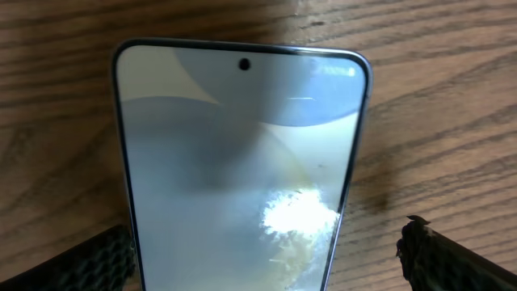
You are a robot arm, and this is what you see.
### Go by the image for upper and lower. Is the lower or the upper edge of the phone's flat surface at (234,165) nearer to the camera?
The upper edge

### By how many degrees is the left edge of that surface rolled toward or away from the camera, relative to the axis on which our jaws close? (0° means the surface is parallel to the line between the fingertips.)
Toward the camera by 4 deg

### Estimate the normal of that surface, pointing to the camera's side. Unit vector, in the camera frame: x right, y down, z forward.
x=0.06, y=0.35, z=-0.93

